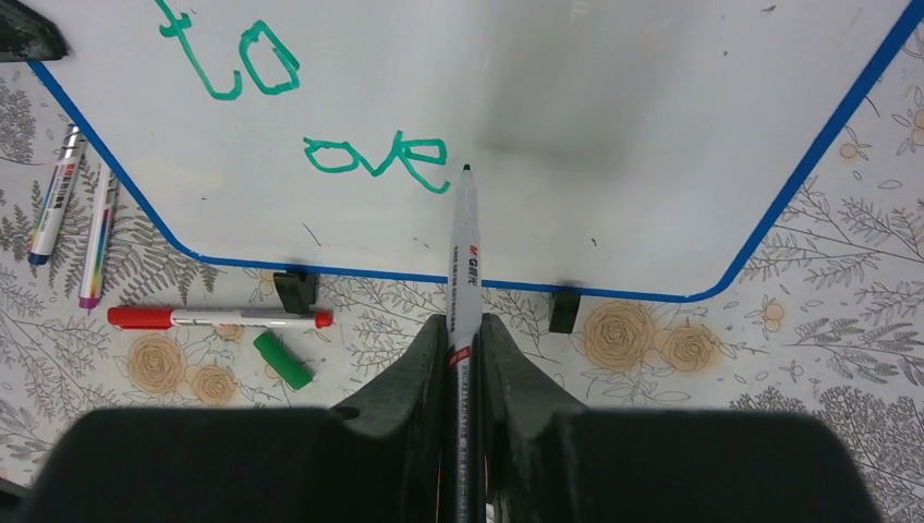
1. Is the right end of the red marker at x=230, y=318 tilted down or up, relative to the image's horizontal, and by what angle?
Down by 1 degree.
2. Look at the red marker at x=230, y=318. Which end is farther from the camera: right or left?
Left.
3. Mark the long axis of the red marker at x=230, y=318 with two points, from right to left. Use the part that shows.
x=332, y=320 and x=107, y=316
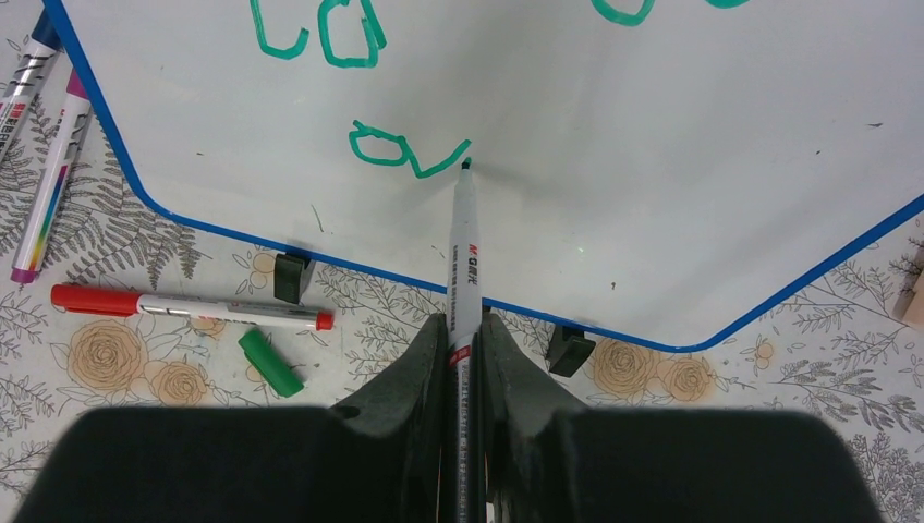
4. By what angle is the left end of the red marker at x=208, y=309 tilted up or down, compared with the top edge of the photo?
Up by 5 degrees.
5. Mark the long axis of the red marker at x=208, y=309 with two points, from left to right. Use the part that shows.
x=50, y=297 and x=333, y=319
